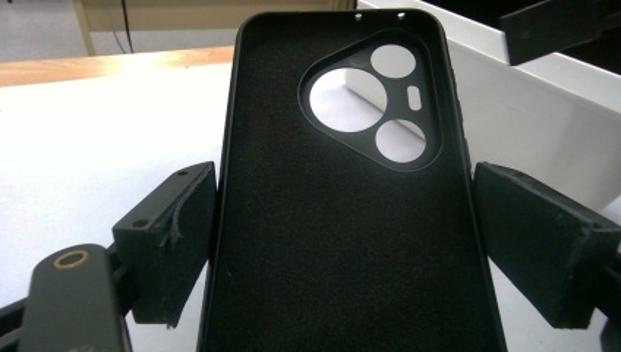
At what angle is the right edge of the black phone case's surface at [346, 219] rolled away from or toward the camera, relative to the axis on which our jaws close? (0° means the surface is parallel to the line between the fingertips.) Toward by 1 deg.
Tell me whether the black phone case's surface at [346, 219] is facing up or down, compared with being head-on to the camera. Up.
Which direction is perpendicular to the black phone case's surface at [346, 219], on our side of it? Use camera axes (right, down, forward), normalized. x=-0.02, y=-0.41, z=-0.91
